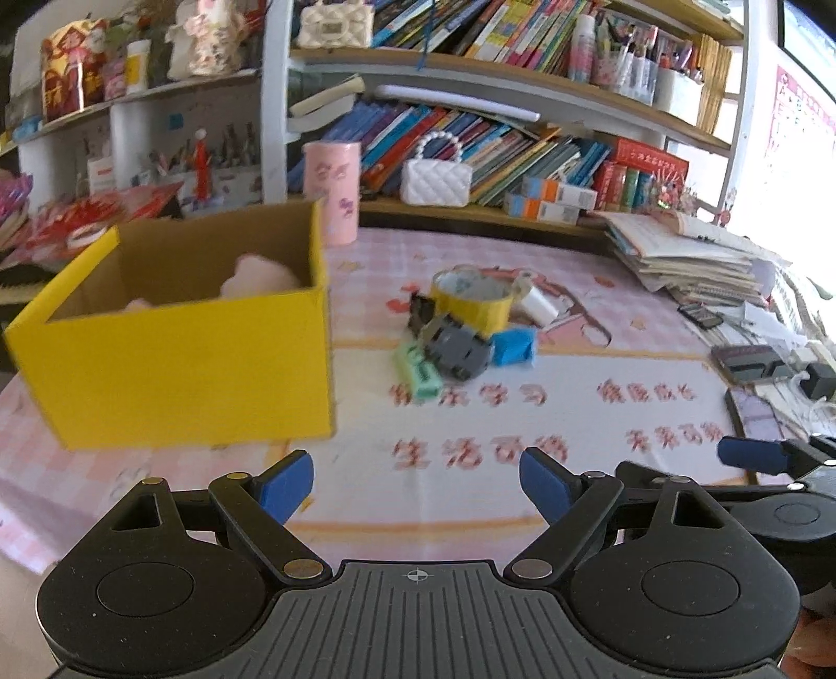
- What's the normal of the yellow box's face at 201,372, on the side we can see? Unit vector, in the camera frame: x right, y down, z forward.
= x=0.26, y=0.57, z=-0.78
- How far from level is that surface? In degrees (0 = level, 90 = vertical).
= 89 degrees.
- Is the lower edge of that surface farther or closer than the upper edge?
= Farther.
